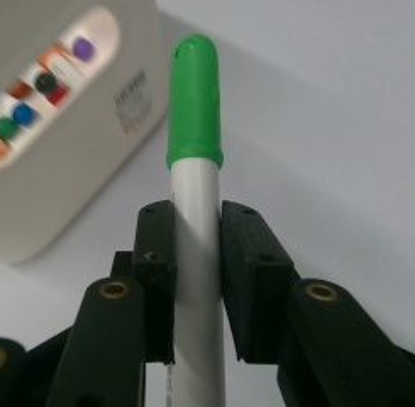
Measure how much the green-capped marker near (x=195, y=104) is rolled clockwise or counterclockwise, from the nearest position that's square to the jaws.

4° CW

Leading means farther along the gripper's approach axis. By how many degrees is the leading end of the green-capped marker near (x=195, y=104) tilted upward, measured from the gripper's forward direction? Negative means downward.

52

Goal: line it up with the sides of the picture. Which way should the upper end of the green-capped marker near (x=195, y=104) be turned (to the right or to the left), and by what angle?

turn it 2° left

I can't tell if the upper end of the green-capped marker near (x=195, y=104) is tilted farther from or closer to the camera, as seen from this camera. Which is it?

farther

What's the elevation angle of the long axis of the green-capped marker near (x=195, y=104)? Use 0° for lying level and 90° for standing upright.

3°

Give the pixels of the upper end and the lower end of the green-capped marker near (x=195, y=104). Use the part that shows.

(x=197, y=34) and (x=193, y=167)

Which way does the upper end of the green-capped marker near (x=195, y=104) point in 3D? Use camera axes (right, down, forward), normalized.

(0.02, -0.94, 0.34)

